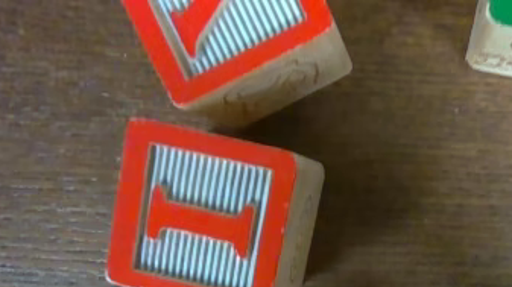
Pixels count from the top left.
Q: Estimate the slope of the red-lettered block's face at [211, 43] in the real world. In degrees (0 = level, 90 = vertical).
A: 2°
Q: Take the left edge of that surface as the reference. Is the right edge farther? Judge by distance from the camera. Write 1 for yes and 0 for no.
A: 0
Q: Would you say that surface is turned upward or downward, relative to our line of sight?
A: up
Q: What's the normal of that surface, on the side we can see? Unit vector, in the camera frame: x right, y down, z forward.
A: [-0.27, -0.10, -0.96]
